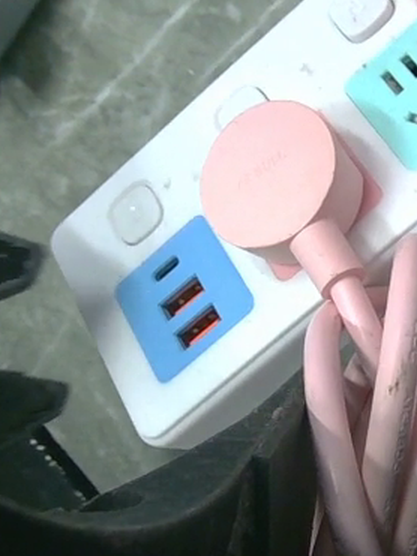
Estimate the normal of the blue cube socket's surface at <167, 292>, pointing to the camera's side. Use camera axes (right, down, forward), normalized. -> x=-0.60, y=-0.21, z=-0.77
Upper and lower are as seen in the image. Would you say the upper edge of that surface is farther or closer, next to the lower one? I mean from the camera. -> farther
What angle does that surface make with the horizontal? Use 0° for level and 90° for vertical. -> 14 deg
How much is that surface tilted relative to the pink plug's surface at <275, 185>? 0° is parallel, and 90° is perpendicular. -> 4 deg
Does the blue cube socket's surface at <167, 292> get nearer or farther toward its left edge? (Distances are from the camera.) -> farther
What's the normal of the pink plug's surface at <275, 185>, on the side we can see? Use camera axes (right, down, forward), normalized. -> x=-0.54, y=-0.24, z=-0.81
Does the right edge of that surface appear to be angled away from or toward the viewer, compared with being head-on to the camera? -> toward the viewer
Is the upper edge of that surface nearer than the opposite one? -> no
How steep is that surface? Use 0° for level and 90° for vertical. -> 17 deg
